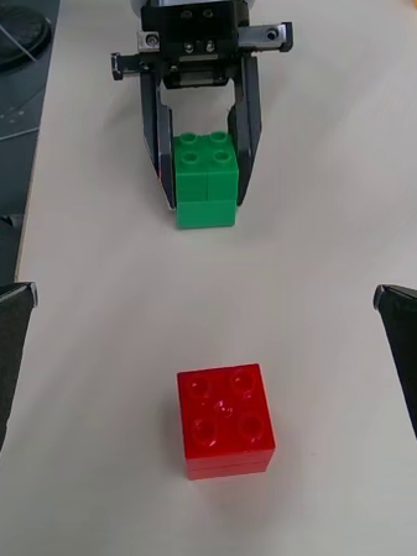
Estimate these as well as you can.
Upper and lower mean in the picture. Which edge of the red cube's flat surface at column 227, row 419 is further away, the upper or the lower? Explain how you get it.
Normal (right, down, forward): (-0.02, -0.54, -0.84)
Result: upper
